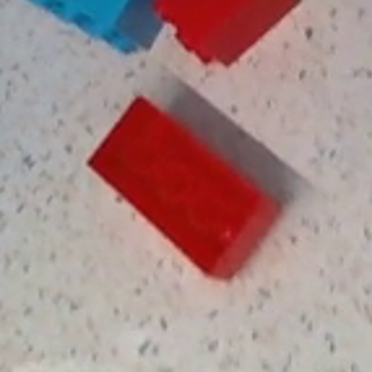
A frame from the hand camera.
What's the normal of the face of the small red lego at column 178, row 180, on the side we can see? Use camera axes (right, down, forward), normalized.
(-0.38, -0.15, -0.91)
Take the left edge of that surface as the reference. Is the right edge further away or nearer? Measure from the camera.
Nearer
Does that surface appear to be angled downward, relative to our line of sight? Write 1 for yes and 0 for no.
0
